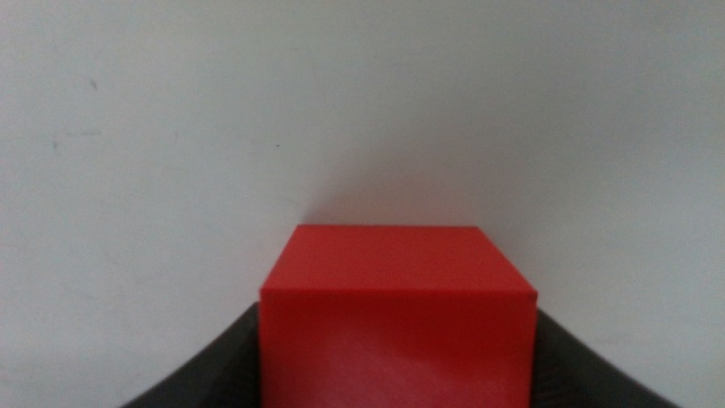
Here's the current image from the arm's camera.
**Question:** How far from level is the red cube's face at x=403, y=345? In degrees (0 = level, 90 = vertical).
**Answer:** 6 degrees

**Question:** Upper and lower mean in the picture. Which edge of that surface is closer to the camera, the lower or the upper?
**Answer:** upper

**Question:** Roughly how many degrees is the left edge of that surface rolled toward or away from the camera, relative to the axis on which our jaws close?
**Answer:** toward by 3 degrees

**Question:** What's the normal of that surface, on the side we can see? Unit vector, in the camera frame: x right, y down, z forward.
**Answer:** (0.05, 0.14, -0.99)

